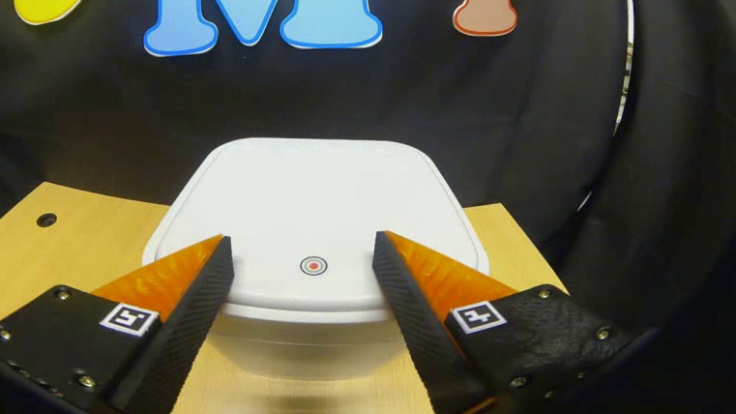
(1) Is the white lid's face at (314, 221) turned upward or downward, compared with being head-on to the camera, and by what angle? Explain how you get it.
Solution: Normal (right, down, forward): x=0.09, y=-0.76, z=-0.65
Result: upward by 46 degrees
